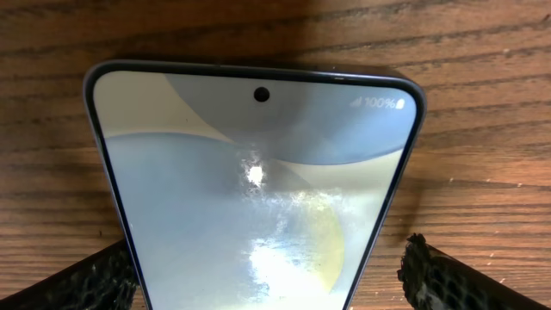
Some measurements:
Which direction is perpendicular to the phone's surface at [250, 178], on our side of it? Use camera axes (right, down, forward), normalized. x=0.05, y=0.52, z=-0.86
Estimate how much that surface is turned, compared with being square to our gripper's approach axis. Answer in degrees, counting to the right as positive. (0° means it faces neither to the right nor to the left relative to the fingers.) 3
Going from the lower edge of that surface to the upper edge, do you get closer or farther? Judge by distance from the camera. Closer
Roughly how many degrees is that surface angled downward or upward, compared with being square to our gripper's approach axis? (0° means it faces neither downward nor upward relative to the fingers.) Down by 5 degrees
